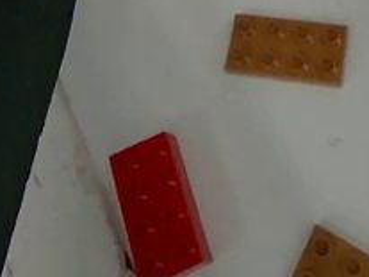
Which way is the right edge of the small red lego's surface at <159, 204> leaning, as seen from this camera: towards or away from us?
Towards.
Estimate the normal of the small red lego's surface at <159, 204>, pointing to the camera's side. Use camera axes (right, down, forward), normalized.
[-0.24, -0.17, -0.96]
